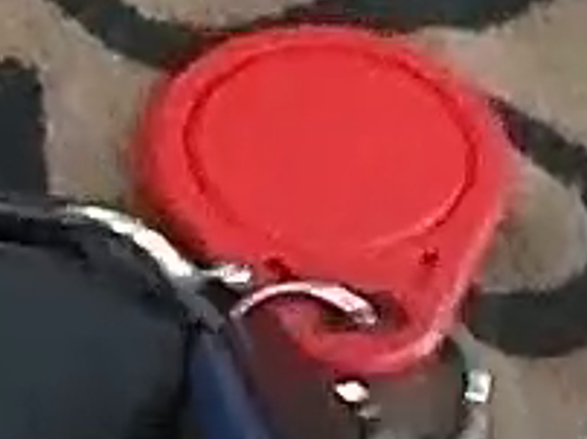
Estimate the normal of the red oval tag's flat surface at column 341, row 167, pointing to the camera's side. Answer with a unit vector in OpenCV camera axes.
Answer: x=0.18, y=-0.59, z=-0.79
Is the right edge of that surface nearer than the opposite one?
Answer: Nope
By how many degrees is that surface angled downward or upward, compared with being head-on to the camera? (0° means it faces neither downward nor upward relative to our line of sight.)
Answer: 38° upward
